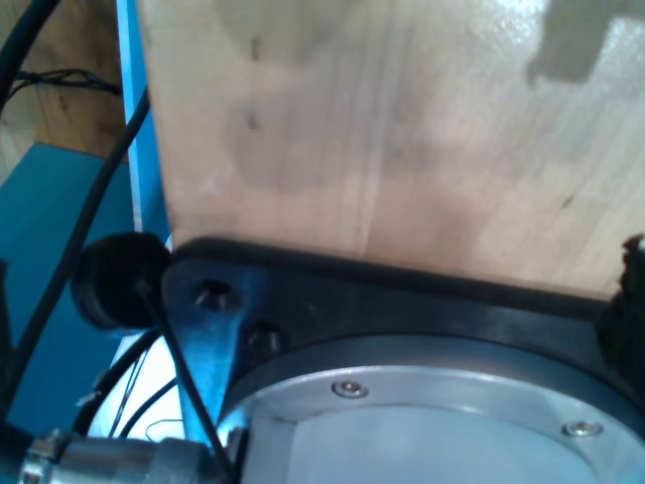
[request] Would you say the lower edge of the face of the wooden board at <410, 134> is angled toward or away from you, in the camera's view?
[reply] away
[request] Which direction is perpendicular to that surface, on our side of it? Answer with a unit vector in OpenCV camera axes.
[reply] x=-0.14, y=0.70, z=-0.70
